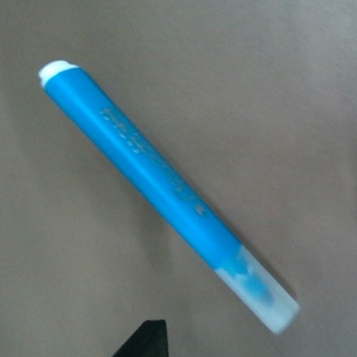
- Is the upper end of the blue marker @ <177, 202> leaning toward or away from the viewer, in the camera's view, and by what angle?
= 2 degrees away
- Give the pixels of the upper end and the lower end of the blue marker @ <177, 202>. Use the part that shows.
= <48, 63> and <291, 322>
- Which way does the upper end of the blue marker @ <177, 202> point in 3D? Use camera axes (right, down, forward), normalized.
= (-0.66, -0.75, 0.07)
